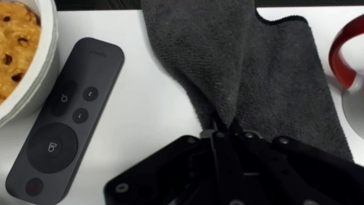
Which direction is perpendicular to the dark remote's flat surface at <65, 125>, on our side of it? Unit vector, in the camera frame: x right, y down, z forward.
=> x=0.01, y=-0.25, z=-0.97
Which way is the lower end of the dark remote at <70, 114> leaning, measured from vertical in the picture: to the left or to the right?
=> Left.
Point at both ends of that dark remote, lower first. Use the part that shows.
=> <28, 203> and <105, 40>
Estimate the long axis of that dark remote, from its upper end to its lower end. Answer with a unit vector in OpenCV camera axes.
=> x=-0.31, y=0.92, z=-0.24
